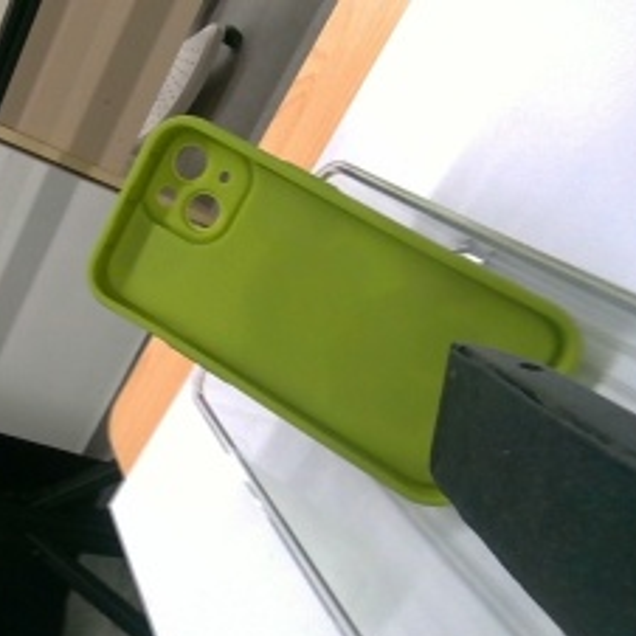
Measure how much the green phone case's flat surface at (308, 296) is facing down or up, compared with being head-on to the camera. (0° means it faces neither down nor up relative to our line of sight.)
6 degrees down

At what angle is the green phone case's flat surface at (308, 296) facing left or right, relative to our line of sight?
6 degrees left

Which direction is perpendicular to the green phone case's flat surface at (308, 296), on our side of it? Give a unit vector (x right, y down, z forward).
(-0.09, 0.14, -0.99)

